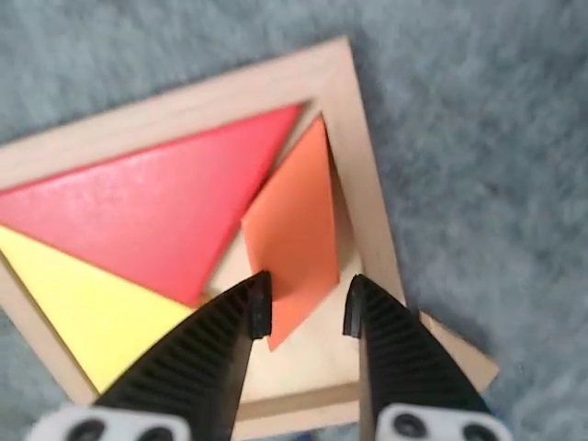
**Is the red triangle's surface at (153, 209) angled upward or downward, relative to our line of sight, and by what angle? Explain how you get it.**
Normal (right, down, forward): x=-0.04, y=0.49, z=-0.87
Result: down by 29 deg

